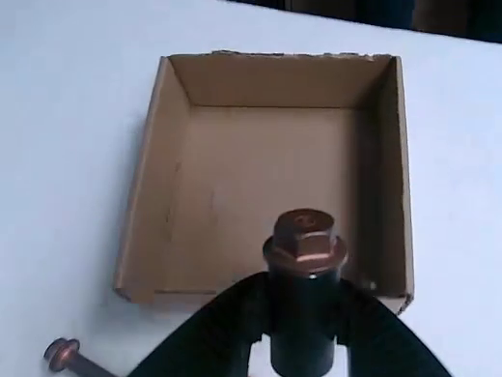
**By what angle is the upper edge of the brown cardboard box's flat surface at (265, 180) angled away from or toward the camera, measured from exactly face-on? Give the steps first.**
Normal (right, down, forward): [-0.17, -0.48, -0.86]
Result: Away by 30 degrees

